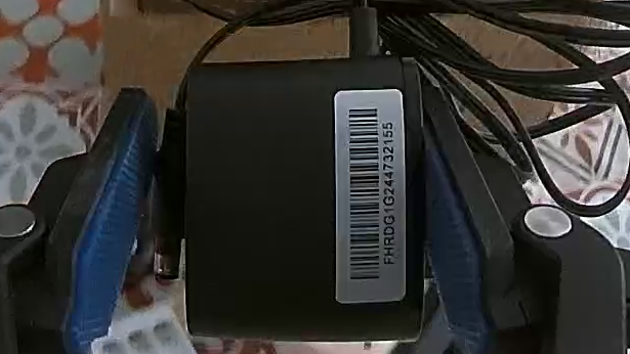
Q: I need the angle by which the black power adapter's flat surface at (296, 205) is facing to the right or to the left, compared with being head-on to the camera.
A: 2 degrees left
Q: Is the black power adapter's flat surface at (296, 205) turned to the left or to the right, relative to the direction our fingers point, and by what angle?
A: 6 degrees left
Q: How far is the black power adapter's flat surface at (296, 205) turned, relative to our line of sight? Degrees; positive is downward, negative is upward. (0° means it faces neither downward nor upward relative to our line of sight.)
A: 4
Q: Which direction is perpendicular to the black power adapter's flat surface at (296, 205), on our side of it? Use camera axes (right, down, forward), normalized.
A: [-0.01, 0.02, -1.00]
